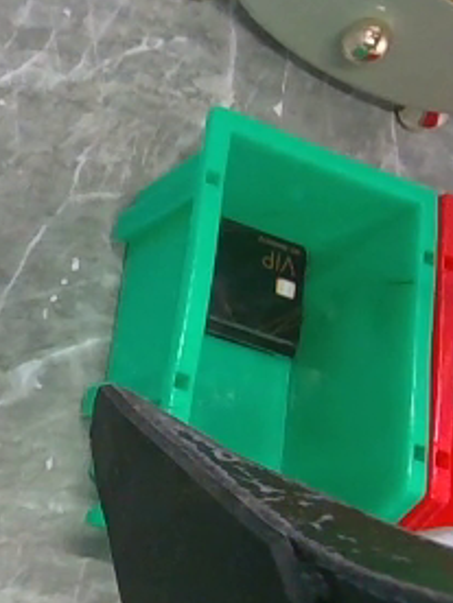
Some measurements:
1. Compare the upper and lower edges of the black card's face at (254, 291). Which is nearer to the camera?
The lower edge.
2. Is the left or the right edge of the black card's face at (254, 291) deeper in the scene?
The right edge.
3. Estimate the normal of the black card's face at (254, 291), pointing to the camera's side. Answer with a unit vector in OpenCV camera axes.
(0.56, -0.20, -0.80)
